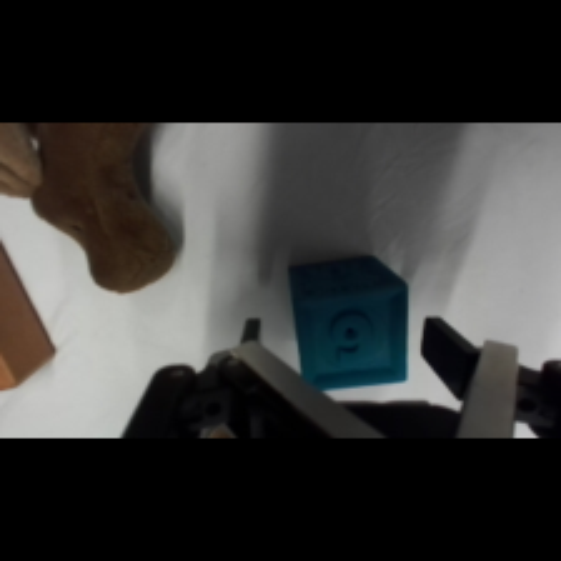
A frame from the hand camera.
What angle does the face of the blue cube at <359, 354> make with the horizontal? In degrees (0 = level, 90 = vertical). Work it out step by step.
Normal (right, down, forward): [0.02, 0.31, -0.95]
Up: [0.01, 0.31, -0.95]
Result: 0 degrees
